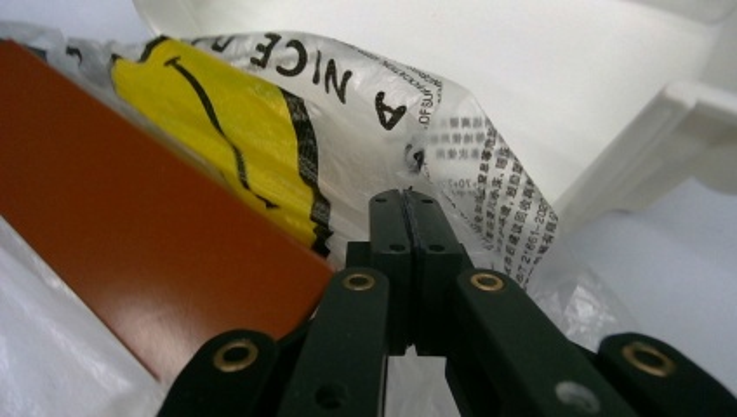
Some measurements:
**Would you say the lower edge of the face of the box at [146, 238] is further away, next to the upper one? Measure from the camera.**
Nope.

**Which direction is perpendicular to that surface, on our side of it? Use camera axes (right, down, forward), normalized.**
x=-0.04, y=-0.49, z=-0.87

